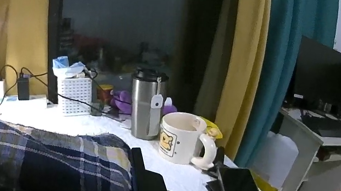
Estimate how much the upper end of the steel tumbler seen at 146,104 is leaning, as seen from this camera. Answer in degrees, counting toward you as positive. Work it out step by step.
Ends: upper 150,69; lower 143,139
Axis, lower to upper (right, down, forward): (0.12, -0.95, -0.28)
Result: 20

